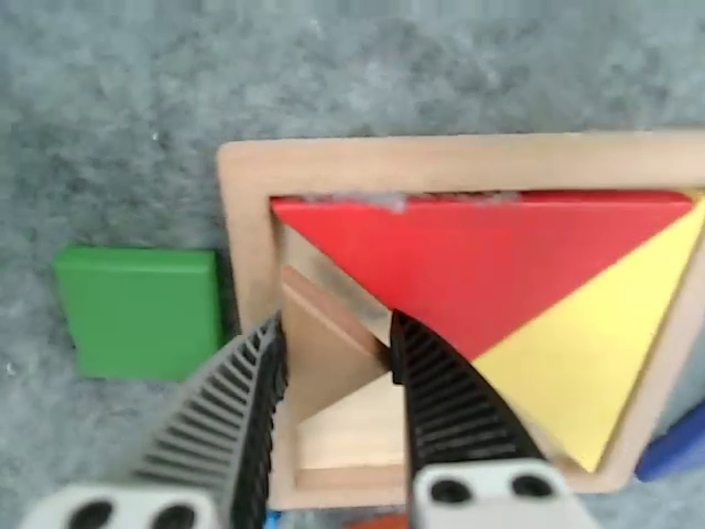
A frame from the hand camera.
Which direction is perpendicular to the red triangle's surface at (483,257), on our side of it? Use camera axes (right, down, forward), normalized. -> x=0.02, y=0.49, z=-0.87
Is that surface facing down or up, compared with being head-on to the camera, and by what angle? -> Down by 29 degrees.
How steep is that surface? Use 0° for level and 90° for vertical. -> 3 degrees.
